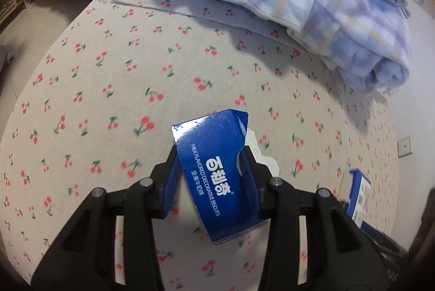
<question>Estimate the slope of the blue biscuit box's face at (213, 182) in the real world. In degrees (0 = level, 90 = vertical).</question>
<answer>8 degrees</answer>
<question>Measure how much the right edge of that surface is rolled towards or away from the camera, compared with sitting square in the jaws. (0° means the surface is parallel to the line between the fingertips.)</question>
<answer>Away from the camera by 5 degrees</answer>
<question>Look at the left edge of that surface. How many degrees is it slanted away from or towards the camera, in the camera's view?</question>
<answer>Towards the camera by 7 degrees</answer>
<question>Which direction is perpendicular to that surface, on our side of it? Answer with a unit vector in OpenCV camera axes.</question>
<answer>x=0.14, y=-0.12, z=-0.98</answer>
